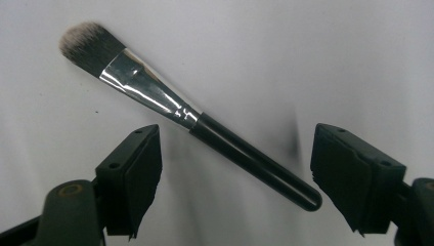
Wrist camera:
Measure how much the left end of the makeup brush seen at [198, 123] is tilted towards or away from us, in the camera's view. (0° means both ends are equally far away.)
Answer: 1° towards.
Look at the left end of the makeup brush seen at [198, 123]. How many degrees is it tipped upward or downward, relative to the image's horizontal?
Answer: 35° up.
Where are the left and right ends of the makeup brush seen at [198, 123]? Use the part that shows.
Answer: [66, 31] and [319, 206]
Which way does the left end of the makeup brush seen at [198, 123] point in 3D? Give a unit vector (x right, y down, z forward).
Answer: [-0.82, -0.57, -0.08]
